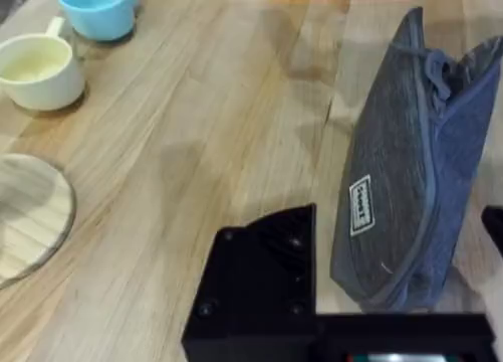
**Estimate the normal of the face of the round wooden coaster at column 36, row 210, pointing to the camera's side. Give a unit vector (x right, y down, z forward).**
(-0.01, -0.53, -0.85)

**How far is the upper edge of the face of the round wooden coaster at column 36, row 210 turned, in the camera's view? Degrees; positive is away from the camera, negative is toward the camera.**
31

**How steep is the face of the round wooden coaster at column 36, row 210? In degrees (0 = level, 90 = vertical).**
1 degree

